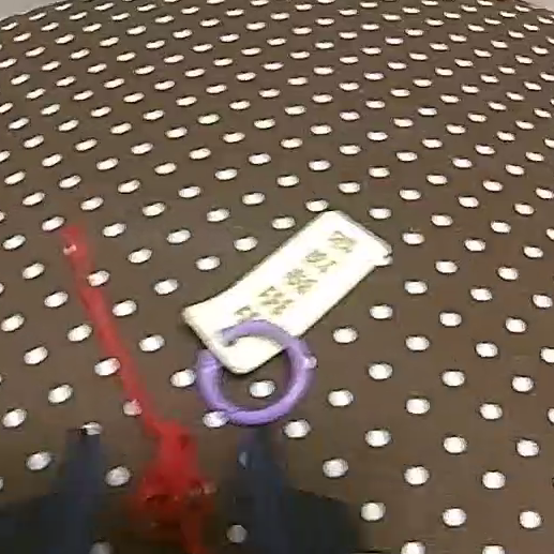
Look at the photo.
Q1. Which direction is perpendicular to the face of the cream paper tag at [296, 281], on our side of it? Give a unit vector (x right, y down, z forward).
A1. [0.10, -0.62, -0.78]

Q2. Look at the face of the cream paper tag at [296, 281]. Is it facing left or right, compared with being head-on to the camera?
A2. Right

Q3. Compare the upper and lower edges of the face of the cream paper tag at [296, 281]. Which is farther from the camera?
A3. Upper

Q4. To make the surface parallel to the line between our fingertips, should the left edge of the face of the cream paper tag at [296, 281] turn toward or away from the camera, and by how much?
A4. Turn it 2° toward the camera

